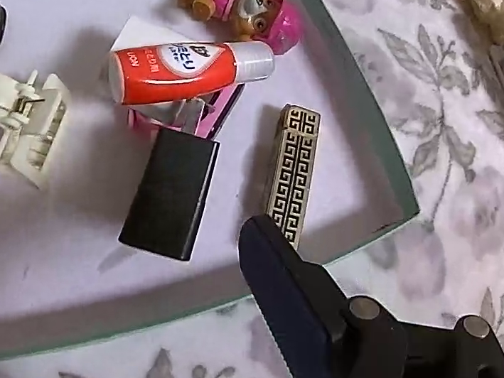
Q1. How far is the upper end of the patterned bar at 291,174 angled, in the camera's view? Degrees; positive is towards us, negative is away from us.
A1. -21

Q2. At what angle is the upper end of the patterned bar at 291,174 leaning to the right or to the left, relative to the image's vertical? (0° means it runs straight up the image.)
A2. 8 deg right

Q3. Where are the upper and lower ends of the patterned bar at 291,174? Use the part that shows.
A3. 299,105 and 280,243

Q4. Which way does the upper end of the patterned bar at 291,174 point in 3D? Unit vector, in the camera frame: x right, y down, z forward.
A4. (0.16, -0.94, 0.31)

